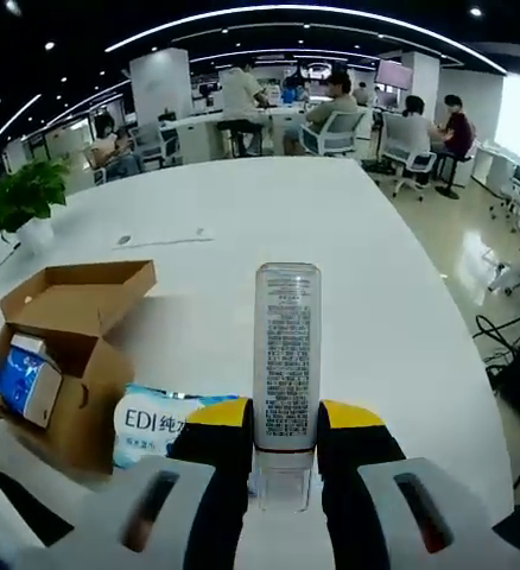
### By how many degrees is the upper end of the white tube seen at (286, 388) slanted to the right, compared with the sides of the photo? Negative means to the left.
3

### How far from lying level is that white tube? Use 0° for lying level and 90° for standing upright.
37 deg.

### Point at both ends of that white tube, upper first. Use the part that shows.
(290, 263) and (279, 509)

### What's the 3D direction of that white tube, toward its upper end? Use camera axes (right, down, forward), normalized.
[0.05, -0.99, 0.15]

